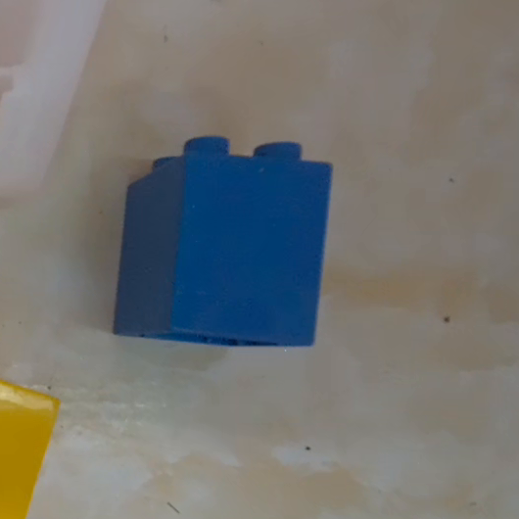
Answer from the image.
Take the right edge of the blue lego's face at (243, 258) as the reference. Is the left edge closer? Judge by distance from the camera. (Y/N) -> Y
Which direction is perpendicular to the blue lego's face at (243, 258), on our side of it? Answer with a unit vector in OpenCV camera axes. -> x=0.51, y=-0.10, z=-0.86
